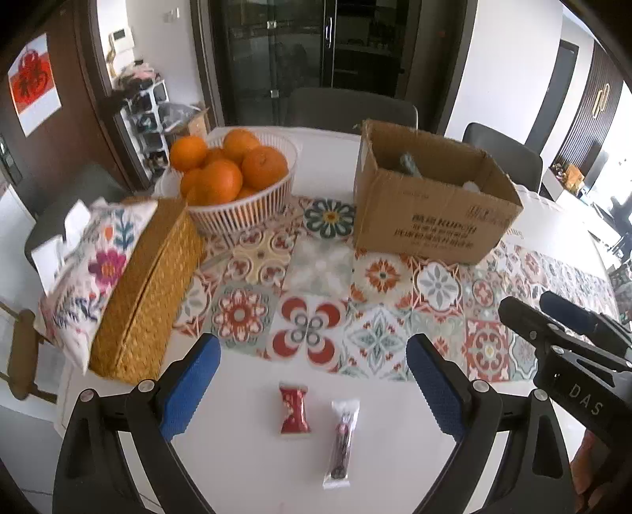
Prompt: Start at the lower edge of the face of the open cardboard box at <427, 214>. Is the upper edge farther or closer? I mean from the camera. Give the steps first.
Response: Normal (right, down, forward): [-0.12, 0.82, -0.56]
Result: closer

